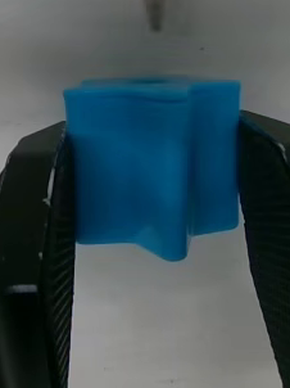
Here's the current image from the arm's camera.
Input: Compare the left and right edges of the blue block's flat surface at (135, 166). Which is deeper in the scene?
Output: The left edge.
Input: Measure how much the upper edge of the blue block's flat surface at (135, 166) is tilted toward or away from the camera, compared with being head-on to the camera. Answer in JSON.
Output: {"direction": "toward", "degrees": 13}
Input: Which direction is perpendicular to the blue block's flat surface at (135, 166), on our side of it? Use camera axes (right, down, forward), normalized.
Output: x=-0.14, y=0.27, z=-0.95
